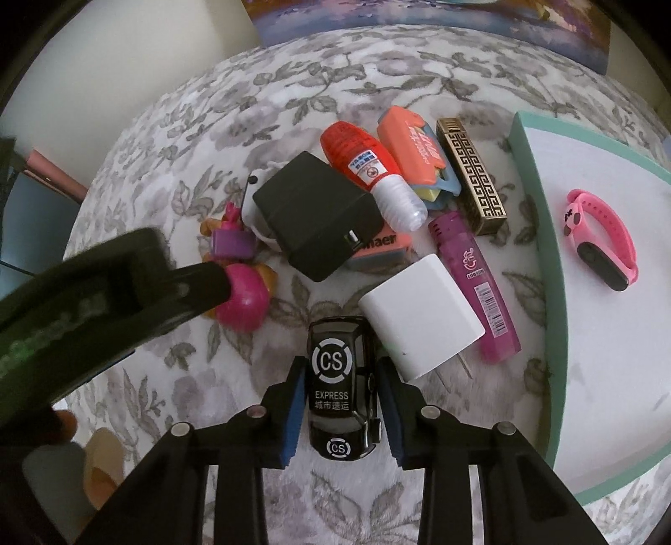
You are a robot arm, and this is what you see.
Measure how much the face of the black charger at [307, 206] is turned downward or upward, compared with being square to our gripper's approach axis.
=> 33° up
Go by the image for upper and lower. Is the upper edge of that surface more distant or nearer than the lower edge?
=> More distant
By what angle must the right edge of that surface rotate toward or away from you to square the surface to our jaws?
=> Turn it 20° away from me
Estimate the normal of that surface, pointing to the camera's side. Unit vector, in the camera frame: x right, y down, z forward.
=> [-0.36, -0.37, -0.86]
